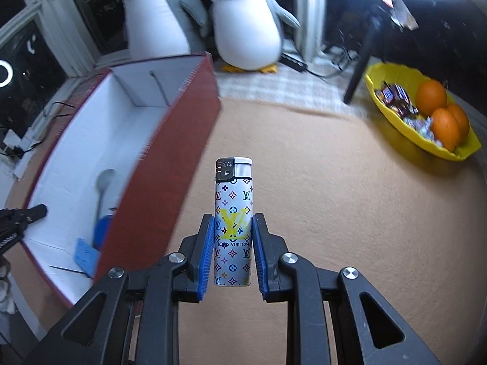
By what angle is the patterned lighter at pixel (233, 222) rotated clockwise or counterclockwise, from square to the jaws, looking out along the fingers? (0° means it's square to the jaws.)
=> Clockwise by 1°.
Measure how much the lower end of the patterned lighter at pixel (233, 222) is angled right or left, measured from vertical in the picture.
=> Left by 1°.
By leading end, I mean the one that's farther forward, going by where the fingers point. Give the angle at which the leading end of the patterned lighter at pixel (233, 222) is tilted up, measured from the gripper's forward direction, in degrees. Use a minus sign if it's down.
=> 57
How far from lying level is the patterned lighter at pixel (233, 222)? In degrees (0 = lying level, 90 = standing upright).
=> 11°.
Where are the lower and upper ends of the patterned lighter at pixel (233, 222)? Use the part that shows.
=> (232, 286) and (235, 157)
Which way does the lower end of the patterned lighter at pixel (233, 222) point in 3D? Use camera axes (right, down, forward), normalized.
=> (0.00, 0.97, -0.24)
